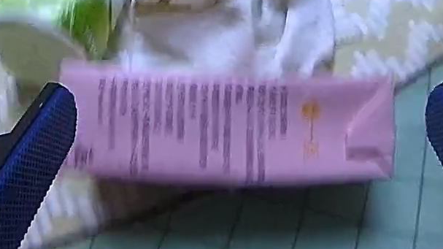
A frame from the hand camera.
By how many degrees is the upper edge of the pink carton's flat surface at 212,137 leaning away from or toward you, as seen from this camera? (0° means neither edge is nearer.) Toward me by 3°.
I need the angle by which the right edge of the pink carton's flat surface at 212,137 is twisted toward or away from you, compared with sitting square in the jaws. Away from me by 2°.
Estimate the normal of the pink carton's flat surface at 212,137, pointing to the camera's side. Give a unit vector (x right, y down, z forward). [0.01, 0.02, -1.00]
